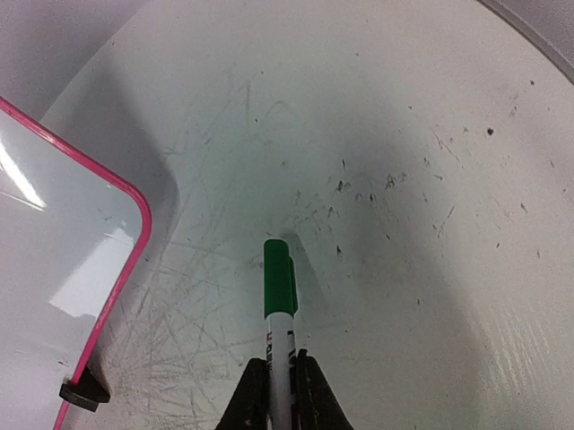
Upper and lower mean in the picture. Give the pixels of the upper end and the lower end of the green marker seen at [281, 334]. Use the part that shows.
[278, 239] and [284, 429]

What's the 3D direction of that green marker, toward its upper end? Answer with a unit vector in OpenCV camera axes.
(-0.04, -0.50, 0.86)

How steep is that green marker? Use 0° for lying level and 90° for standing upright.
39°

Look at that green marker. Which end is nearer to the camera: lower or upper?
Lower

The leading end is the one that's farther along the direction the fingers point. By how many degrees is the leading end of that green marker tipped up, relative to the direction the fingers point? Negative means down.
4

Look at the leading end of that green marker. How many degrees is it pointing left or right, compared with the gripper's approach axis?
Left by 1°

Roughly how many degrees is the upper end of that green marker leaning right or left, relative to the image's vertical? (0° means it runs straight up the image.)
Left by 2°

